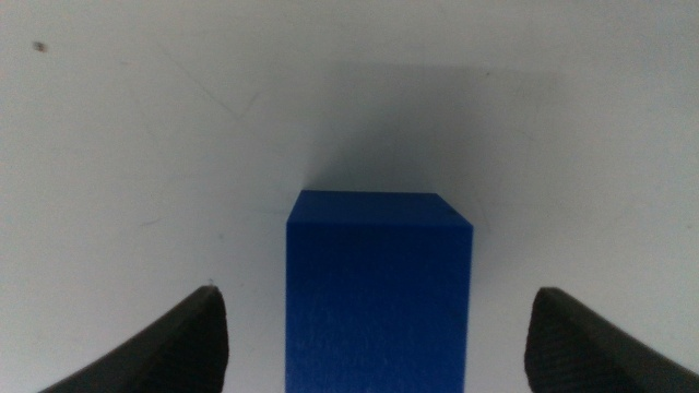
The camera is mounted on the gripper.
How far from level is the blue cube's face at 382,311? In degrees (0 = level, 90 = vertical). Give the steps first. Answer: Normal (right, down, forward): [0.05, 0.13, -0.99]
Up: [0.04, 0.18, -0.98]
Result: 3°.
